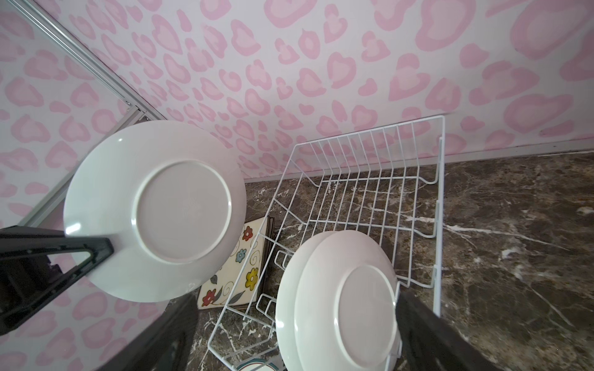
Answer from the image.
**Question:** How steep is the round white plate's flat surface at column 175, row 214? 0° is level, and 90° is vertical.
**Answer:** 78 degrees

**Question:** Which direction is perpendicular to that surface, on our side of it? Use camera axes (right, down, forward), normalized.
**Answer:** (0.59, 0.00, -0.81)

